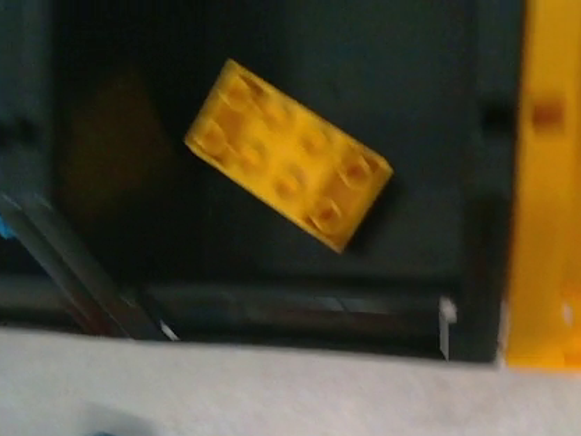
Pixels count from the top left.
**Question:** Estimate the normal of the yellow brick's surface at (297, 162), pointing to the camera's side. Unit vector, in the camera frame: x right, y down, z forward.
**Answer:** (-0.32, -0.13, -0.94)

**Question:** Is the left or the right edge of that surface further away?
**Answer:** Left.

